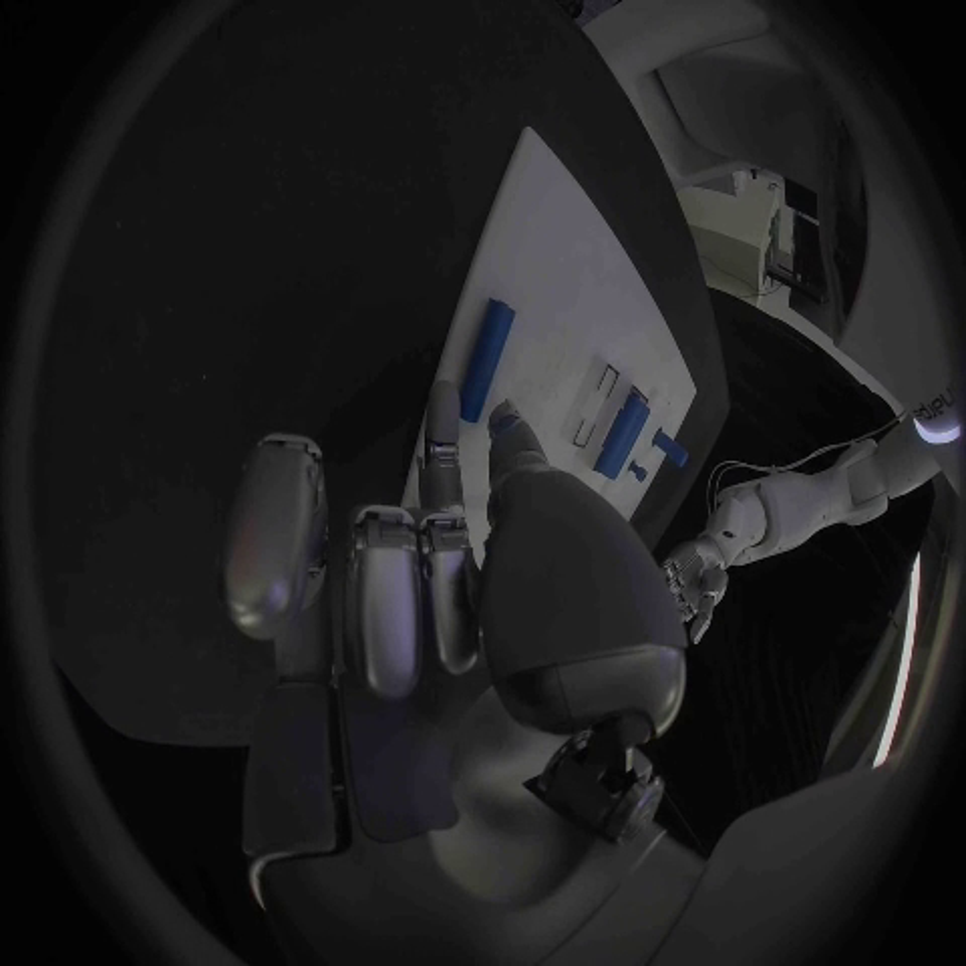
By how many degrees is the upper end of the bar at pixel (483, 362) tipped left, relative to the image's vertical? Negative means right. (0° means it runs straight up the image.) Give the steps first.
Ends: upper (503, 302); lower (465, 421)
Result: -17
